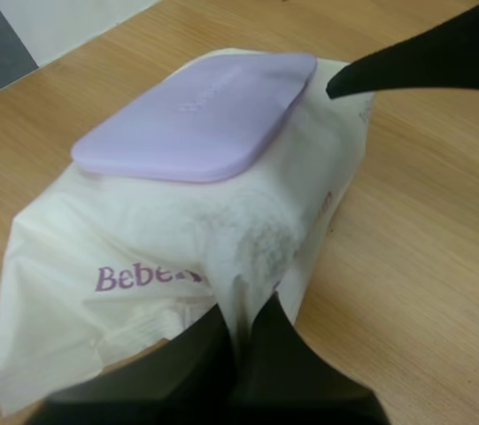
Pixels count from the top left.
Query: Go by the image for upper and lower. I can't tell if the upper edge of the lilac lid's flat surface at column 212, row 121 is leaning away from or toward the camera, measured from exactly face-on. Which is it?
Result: away
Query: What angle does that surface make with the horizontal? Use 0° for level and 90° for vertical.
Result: 17°
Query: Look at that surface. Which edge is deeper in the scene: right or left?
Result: the left edge
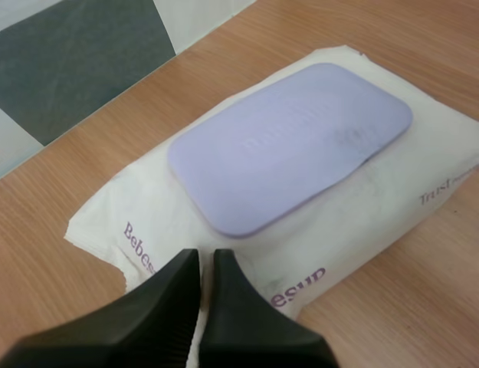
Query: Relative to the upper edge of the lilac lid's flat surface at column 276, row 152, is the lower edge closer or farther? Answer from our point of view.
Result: closer
